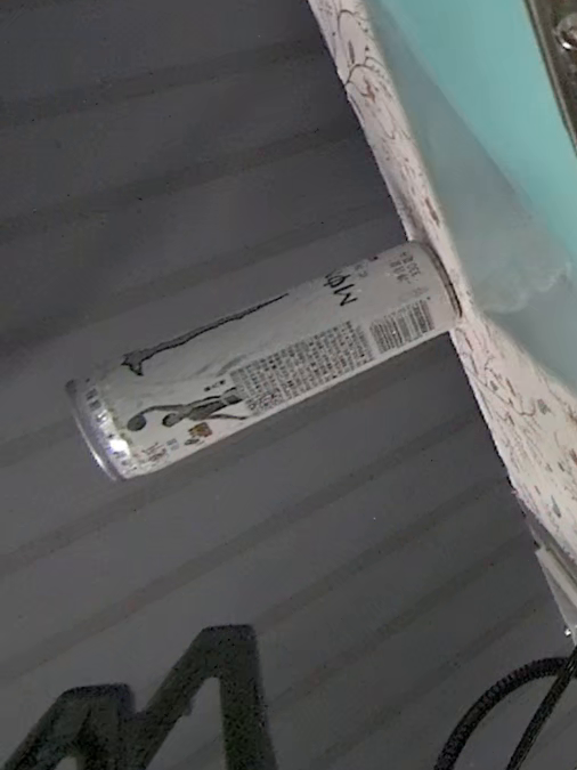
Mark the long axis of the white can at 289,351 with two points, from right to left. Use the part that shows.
447,277 and 87,445
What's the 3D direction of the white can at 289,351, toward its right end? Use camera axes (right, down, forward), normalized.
x=0.89, y=-0.45, z=0.01
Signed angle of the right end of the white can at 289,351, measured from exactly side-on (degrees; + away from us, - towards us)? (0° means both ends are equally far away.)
1
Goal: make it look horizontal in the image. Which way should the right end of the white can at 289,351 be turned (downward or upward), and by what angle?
turn it 25 deg downward
